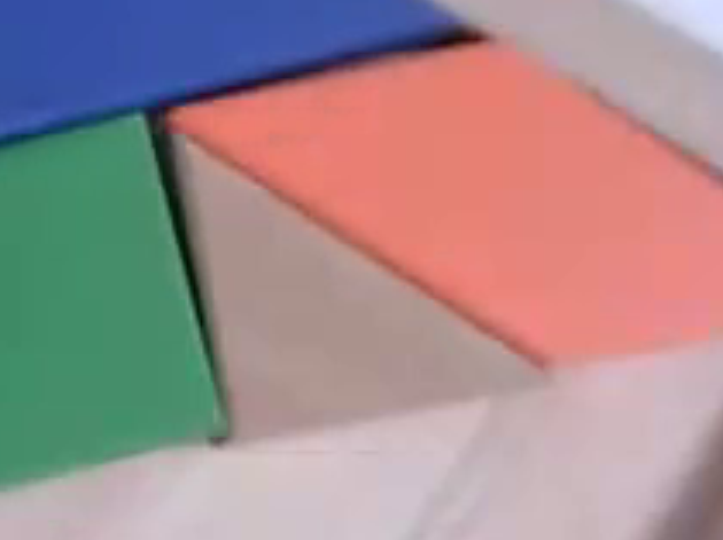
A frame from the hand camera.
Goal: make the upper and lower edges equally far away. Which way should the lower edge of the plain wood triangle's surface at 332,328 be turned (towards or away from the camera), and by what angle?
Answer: turn it towards the camera by 6°
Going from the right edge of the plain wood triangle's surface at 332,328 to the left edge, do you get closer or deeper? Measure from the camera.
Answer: closer
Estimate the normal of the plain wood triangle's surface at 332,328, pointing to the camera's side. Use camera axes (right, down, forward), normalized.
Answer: [0.31, 0.06, -0.95]
